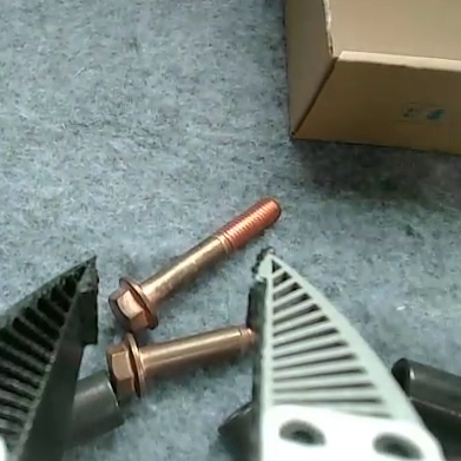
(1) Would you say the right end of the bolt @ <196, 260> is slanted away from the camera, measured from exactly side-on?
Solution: Yes
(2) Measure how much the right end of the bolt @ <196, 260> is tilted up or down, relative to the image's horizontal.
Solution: Up by 35 deg
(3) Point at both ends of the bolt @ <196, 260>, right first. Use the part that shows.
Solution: <278, 203> and <115, 317>
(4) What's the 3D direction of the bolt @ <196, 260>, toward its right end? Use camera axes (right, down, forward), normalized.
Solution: (0.71, -0.51, 0.48)
